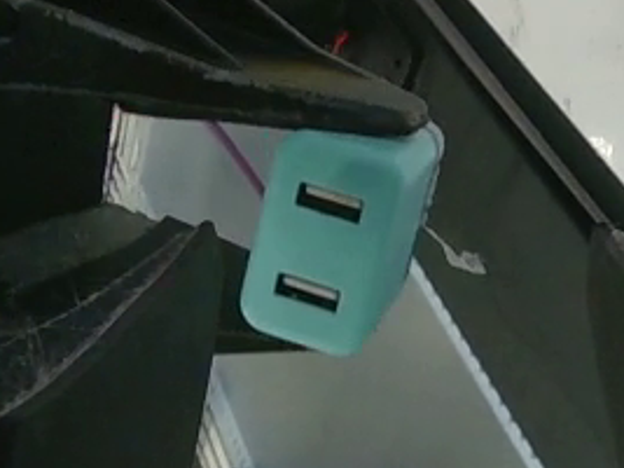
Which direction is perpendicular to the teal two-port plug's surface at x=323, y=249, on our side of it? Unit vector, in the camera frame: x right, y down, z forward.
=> [-0.30, 0.24, -0.93]
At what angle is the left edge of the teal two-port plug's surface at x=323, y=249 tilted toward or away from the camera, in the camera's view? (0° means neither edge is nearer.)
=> Away by 17°.
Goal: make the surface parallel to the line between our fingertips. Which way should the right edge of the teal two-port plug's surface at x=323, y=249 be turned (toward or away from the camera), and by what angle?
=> Turn it away from the camera by 11°.
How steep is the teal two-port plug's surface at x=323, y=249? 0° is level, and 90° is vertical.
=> 45°.
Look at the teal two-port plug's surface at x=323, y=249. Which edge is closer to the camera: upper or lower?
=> Upper.
